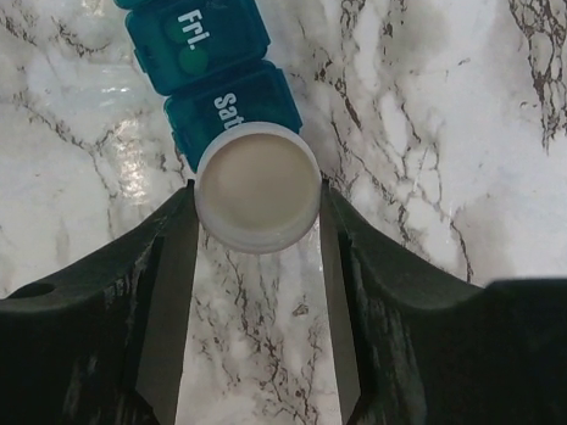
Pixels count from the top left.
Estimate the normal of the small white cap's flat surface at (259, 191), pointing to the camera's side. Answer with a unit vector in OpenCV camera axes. x=0.08, y=0.31, z=-0.95
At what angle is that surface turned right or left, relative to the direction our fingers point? right by 5 degrees
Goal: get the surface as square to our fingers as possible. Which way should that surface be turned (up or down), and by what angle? turn it down by 41 degrees
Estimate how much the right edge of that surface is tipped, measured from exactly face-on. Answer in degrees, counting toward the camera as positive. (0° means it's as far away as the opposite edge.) -2
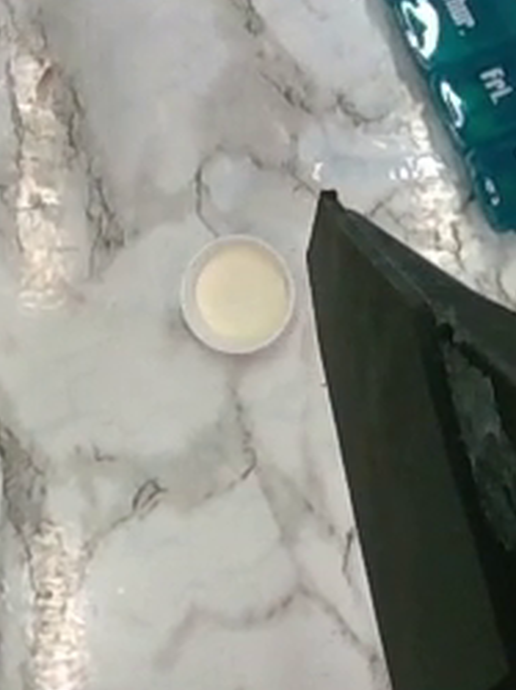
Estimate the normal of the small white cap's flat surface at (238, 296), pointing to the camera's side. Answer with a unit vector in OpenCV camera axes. x=-0.07, y=-0.03, z=-1.00
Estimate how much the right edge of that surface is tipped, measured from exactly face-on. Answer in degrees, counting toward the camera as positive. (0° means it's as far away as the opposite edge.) 5
